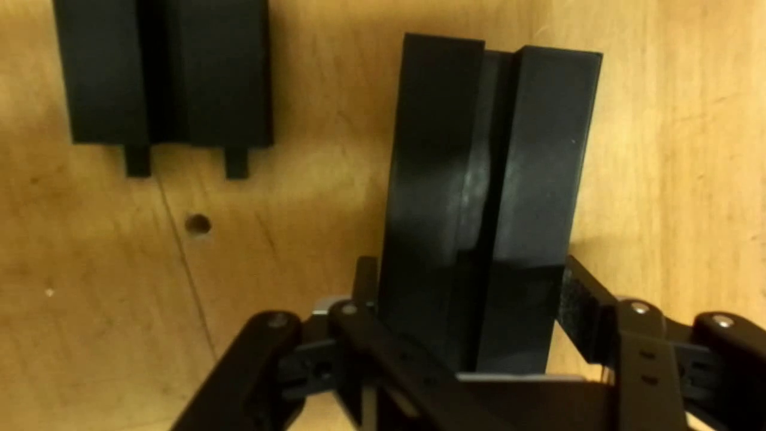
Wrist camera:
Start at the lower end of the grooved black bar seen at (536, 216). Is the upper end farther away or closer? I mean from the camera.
Closer.
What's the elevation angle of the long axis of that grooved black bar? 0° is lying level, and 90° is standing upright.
0°.
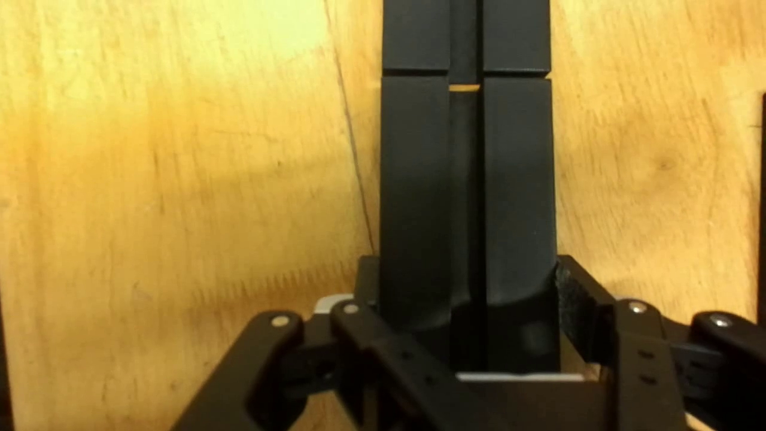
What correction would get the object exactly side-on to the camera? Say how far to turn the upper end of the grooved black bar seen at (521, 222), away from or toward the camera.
Turn it toward the camera by 6°.
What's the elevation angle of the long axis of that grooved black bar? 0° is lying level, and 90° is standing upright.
1°.
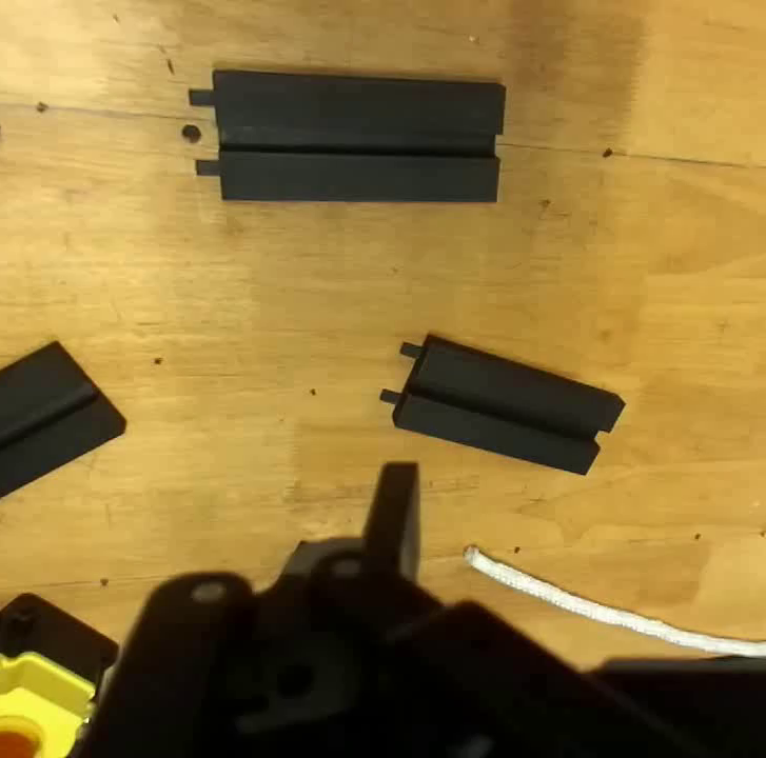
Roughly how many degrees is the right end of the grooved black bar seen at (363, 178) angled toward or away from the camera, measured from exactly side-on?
Away from the camera by 7°.
